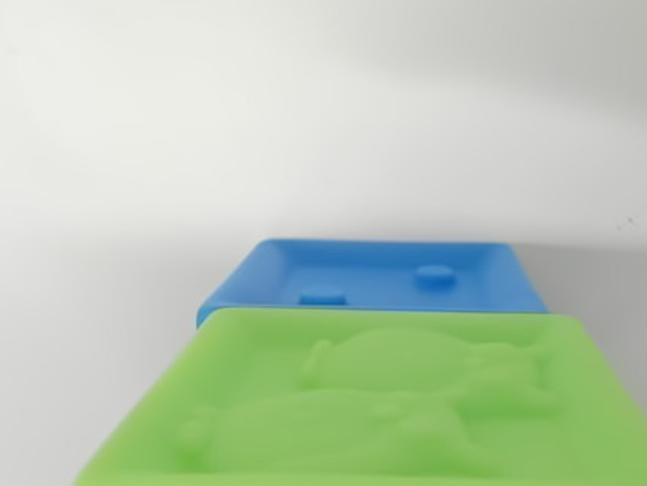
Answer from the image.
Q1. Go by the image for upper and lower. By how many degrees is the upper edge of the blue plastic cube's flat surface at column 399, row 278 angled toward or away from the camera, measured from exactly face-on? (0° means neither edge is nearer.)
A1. away from the camera by 73°

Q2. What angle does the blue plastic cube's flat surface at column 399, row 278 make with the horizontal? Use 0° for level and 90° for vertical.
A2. 87°

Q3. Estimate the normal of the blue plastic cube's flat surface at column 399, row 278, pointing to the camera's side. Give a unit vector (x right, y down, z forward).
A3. (-0.02, -0.97, -0.25)

